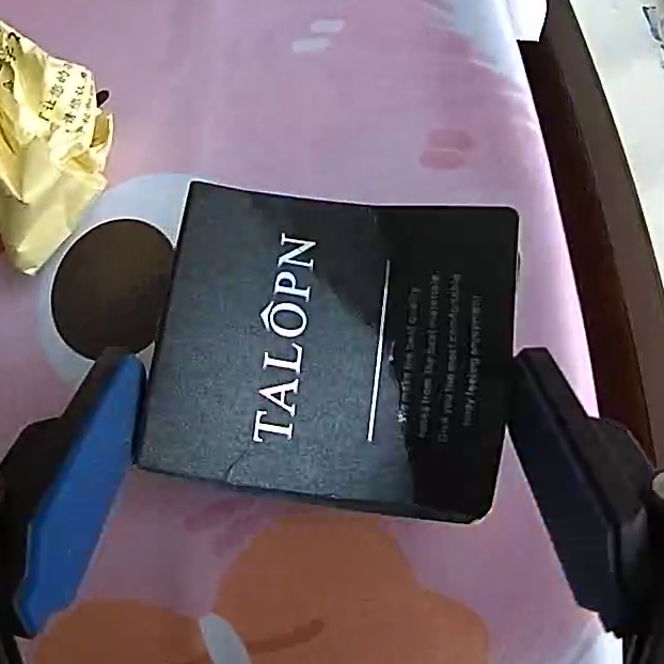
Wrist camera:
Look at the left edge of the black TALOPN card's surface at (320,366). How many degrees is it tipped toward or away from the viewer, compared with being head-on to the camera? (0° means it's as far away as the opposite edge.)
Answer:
3 degrees away from the viewer
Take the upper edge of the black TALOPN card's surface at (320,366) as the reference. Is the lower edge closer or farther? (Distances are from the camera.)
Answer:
closer
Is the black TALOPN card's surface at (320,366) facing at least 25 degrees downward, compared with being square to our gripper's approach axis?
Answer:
no
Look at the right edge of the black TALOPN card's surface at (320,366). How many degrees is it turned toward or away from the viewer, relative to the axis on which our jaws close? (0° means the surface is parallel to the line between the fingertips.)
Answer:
2 degrees toward the viewer
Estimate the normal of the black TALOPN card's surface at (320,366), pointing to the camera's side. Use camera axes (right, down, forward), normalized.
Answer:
x=-0.03, y=-0.29, z=-0.96
